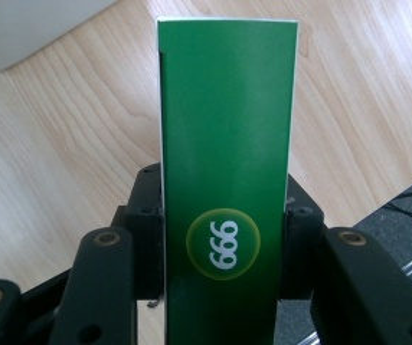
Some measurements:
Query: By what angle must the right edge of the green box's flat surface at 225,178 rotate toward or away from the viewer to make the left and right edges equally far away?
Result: Turn it 7 degrees toward the viewer.
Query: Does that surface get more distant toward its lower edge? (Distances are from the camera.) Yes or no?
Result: Yes.
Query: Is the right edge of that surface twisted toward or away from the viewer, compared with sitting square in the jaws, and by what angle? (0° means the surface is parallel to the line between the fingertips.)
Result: 1 degree toward the viewer.
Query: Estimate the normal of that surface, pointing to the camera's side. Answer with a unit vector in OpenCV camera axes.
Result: x=0.06, y=0.22, z=-0.97
